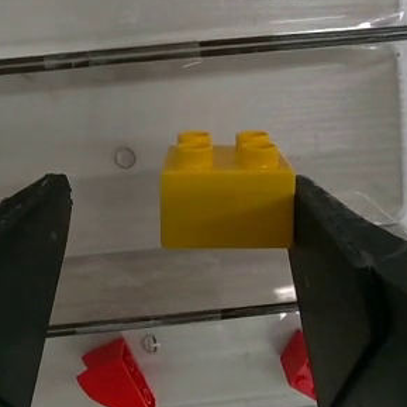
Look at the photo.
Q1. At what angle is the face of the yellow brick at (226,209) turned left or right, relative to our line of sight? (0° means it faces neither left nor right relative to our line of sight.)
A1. right by 5 degrees

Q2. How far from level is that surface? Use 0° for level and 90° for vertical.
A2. 2 degrees

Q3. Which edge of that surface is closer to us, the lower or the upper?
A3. upper

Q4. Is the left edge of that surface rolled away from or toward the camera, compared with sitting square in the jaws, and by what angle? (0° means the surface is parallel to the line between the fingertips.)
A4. toward by 2 degrees

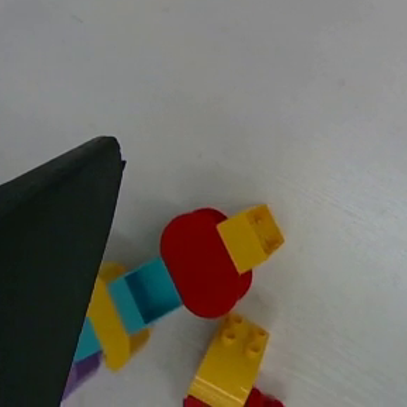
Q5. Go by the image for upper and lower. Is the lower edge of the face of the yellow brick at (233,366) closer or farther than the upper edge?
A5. closer

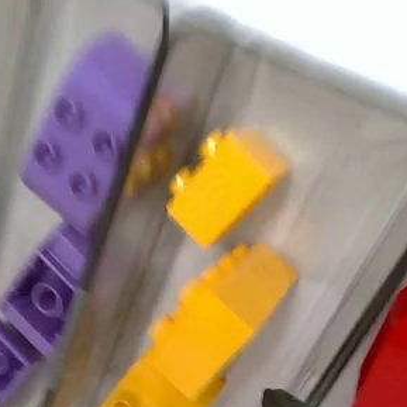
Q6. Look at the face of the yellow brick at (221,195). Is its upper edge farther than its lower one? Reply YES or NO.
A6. NO

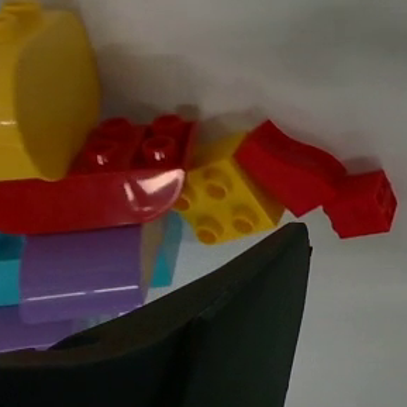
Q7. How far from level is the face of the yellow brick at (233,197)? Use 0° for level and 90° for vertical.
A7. 4 degrees

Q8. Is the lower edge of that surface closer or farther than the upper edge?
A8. farther

